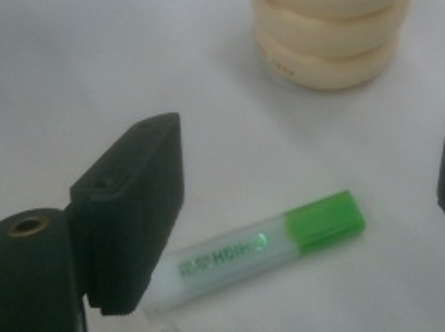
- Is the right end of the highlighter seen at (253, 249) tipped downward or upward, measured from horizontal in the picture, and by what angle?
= 21 degrees upward
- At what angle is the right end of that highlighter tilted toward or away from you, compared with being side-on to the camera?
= 2 degrees away from me
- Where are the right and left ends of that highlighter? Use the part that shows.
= (359, 208) and (138, 293)
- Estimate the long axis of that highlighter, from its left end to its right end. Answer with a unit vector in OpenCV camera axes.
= x=0.95, y=-0.31, z=0.03
